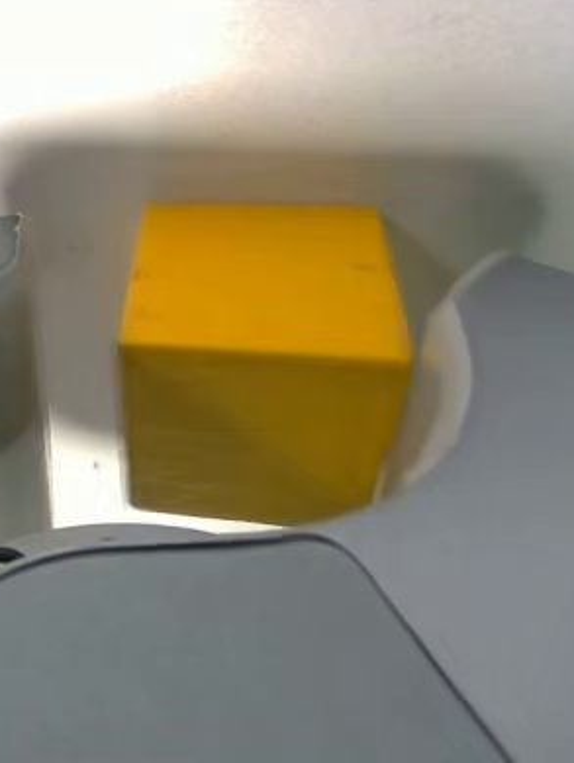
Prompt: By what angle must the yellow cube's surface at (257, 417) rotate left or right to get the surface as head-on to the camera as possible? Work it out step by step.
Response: Normal (right, down, forward): [0.00, 0.62, -0.78]
Result: Turn it right by 3 deg.

